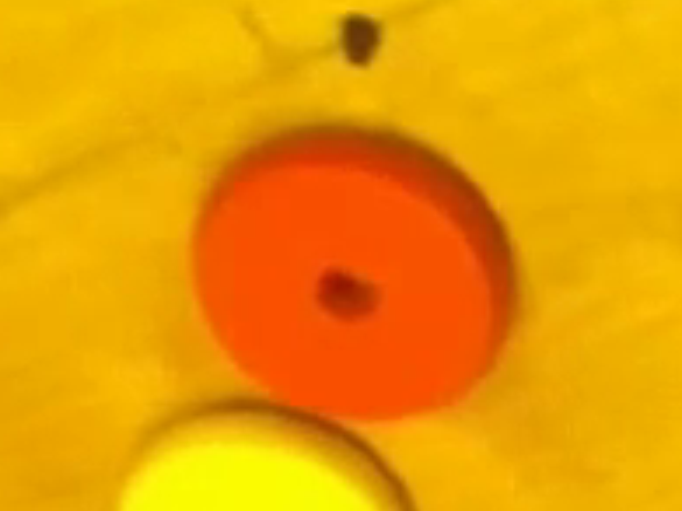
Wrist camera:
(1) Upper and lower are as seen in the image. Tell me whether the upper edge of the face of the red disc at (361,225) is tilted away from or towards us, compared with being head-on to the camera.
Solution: Towards us.
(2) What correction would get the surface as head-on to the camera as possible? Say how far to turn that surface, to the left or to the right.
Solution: Turn it to the right by 9 degrees.
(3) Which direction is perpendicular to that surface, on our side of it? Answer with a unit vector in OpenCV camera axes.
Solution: (-0.15, 0.44, -0.88)
